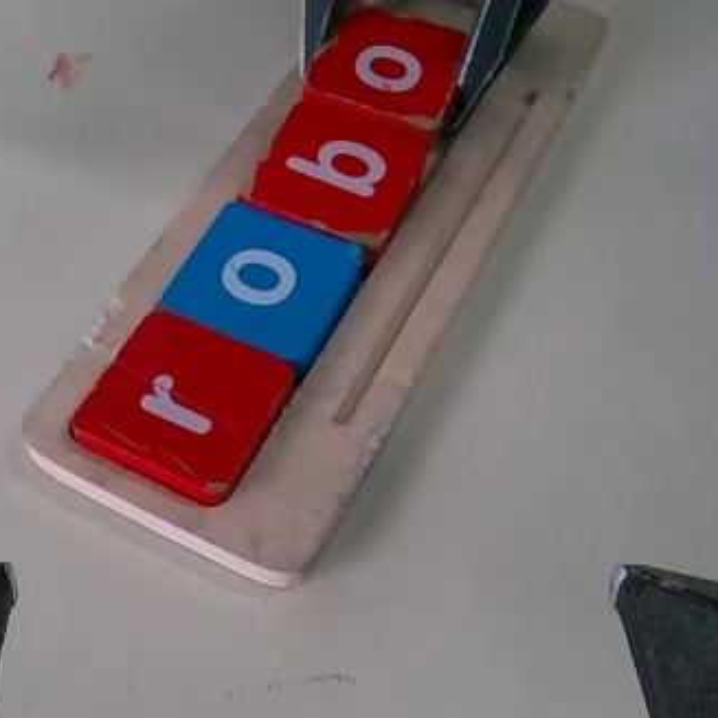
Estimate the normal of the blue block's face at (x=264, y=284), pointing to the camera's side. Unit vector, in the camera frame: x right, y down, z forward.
x=0.16, y=-0.57, z=-0.81
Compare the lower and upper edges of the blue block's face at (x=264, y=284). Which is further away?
Upper
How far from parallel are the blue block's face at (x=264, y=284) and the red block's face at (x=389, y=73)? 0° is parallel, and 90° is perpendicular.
1°
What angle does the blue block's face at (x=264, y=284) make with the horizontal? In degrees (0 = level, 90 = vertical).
1°
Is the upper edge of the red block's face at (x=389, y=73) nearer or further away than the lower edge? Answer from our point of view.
Further away
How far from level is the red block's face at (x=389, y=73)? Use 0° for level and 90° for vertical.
2°
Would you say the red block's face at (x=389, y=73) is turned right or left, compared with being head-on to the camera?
Right
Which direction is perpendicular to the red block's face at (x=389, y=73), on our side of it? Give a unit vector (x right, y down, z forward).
x=0.15, y=-0.57, z=-0.81
